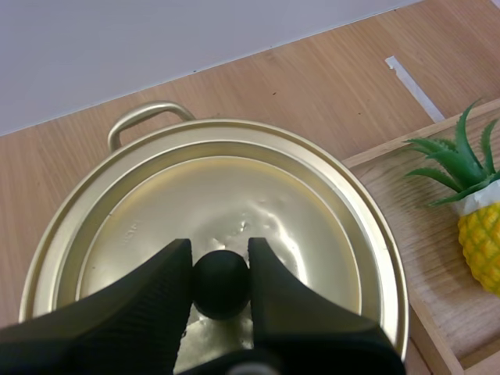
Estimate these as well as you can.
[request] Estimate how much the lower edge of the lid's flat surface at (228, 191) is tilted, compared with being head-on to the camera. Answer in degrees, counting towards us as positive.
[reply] 16
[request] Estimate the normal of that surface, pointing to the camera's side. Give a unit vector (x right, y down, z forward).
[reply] x=-0.03, y=-0.28, z=-0.96
